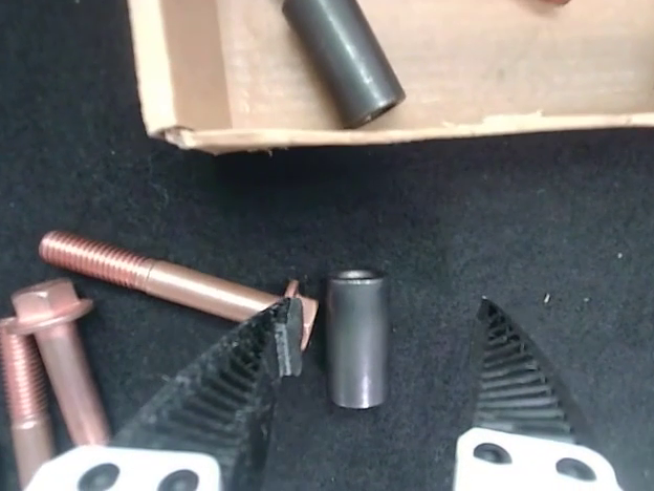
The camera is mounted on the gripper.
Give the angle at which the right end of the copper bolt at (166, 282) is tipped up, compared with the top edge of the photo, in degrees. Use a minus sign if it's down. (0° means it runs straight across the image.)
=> -17
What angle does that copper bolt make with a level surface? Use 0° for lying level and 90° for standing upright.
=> 1 deg
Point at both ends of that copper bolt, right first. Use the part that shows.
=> (275, 315) and (40, 243)
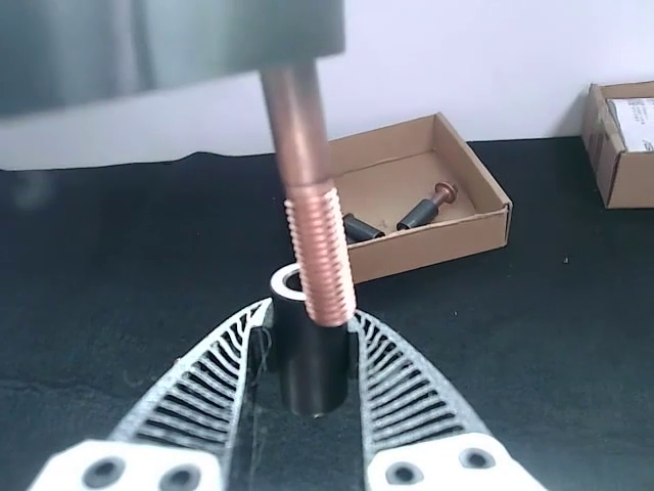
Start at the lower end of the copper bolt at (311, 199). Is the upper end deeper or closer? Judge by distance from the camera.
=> closer
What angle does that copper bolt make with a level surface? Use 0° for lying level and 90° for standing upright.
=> 72 deg
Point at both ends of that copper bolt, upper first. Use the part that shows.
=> (287, 64) and (334, 326)
